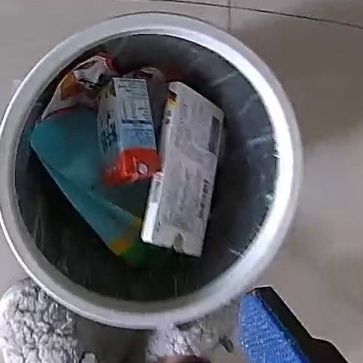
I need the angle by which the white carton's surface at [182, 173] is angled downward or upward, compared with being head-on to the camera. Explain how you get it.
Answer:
Normal (right, down, forward): x=0.75, y=-0.03, z=-0.66
Result: 4° upward.
